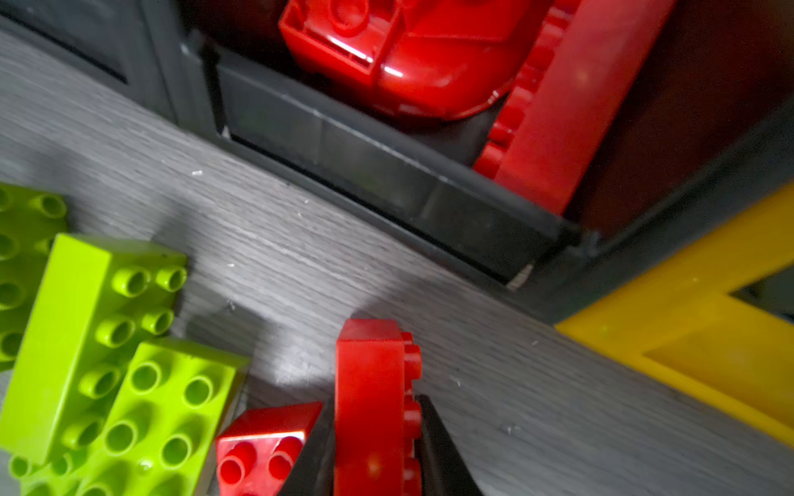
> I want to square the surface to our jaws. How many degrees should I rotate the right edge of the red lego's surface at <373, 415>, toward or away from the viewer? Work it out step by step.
Normal (right, down, forward): x=0.07, y=-0.07, z=-0.99
Line between the fingertips: x=1.00, y=0.00, z=0.07
Result: 0 degrees
